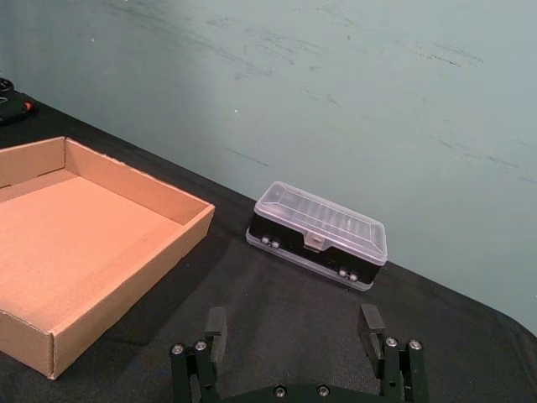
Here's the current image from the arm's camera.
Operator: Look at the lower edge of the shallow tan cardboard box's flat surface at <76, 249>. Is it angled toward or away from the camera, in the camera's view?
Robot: toward the camera
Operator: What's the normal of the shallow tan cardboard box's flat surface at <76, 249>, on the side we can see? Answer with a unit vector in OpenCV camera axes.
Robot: [0.31, -0.84, -0.44]
